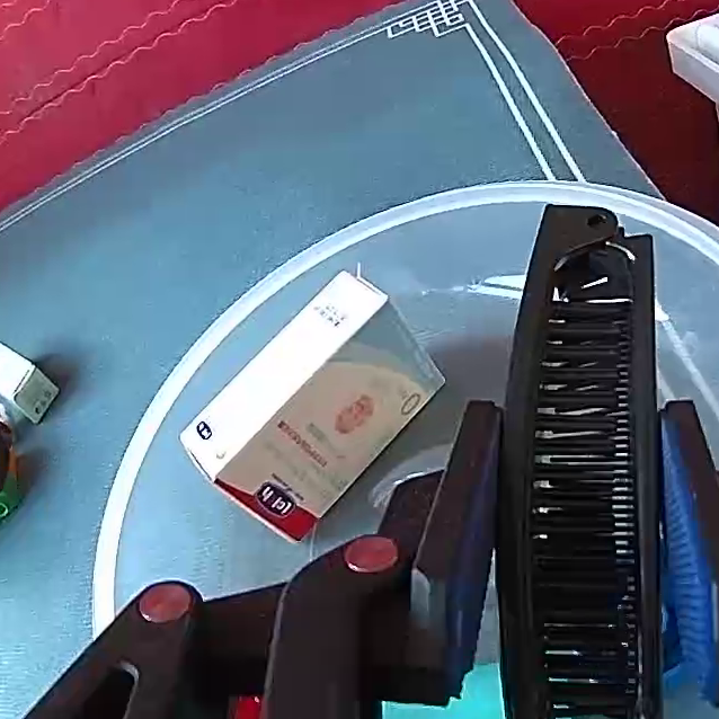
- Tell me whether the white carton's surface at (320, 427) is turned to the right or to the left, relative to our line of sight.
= right
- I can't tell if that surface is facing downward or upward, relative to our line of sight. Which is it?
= down
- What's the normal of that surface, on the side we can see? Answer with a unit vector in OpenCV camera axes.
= x=0.55, y=0.42, z=-0.72
